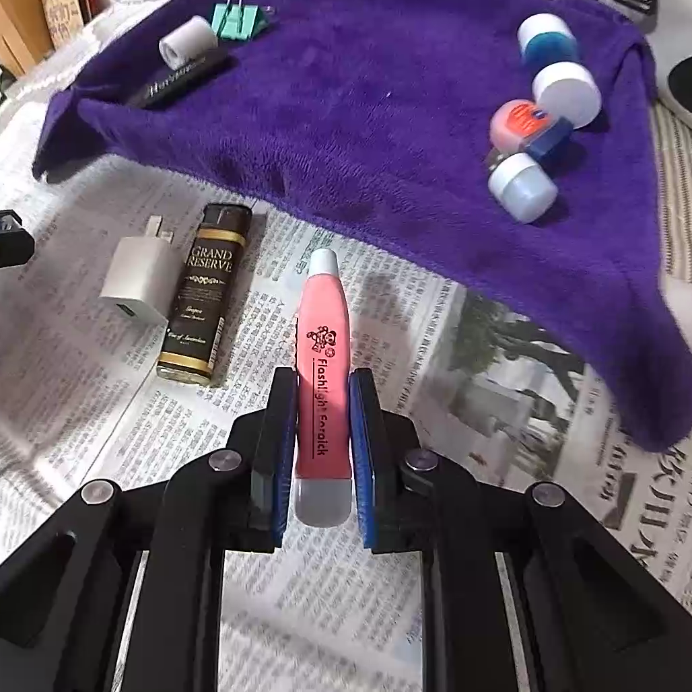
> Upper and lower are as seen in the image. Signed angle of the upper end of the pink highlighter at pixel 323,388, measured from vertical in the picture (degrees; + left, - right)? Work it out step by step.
Ends: upper 323,248; lower 322,526
Result: 0
